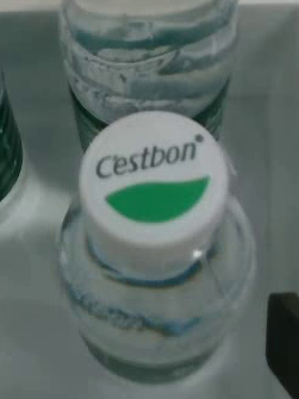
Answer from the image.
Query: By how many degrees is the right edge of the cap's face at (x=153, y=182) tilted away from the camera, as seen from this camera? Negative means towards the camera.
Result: 0
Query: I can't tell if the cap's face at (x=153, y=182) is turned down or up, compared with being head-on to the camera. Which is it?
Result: up
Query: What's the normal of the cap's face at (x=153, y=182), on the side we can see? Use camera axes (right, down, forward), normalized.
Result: [0.00, -0.34, -0.94]
